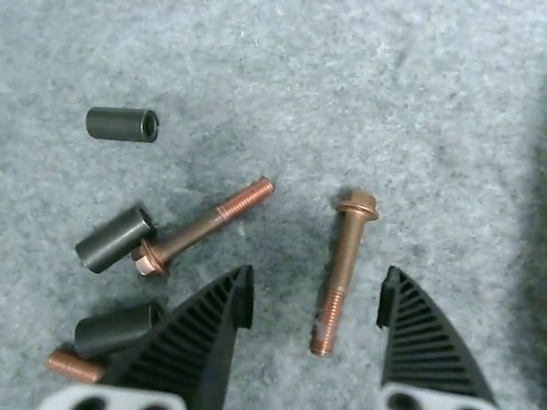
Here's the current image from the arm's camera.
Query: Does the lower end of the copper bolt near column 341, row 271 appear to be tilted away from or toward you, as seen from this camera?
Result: toward
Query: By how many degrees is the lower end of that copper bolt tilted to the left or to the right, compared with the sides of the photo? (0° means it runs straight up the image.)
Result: 15 deg left
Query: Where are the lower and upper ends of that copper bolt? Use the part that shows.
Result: column 318, row 355 and column 363, row 191
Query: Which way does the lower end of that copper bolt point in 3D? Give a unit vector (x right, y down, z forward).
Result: [-0.31, 0.92, -0.24]
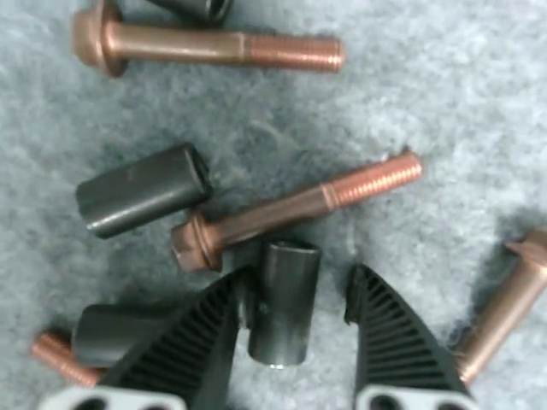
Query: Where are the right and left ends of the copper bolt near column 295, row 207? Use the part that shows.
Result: column 420, row 163 and column 173, row 251
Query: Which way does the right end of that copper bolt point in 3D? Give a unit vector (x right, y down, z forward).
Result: [0.94, -0.34, -0.04]
